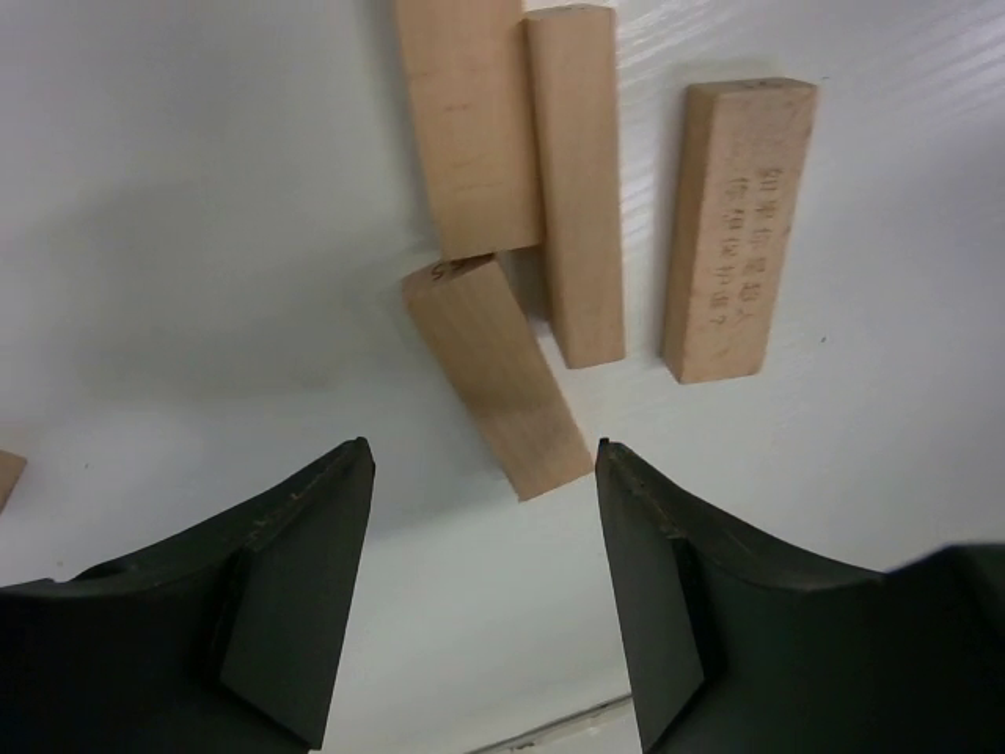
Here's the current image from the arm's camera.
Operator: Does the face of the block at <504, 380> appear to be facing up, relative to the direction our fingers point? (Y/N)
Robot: Y
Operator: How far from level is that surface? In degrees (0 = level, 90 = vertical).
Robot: 1 degree
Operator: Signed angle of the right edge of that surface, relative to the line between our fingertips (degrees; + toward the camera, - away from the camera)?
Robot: -8
